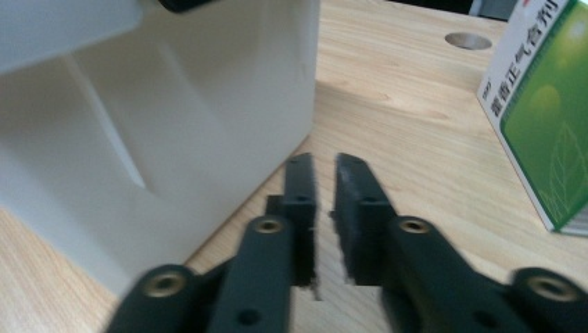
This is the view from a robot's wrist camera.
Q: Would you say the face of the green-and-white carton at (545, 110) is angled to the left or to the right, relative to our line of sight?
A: To the left
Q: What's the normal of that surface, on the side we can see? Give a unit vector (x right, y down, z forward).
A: [-0.99, -0.07, 0.12]
